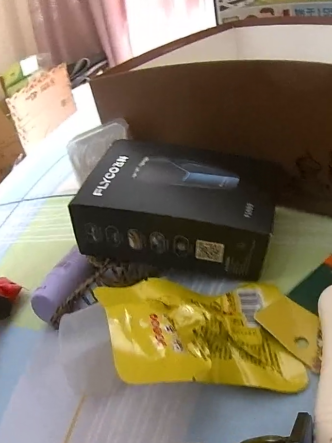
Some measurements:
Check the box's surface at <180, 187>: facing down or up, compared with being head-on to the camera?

Up

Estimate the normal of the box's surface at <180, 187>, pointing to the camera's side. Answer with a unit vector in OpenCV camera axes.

x=-0.02, y=-0.73, z=-0.68

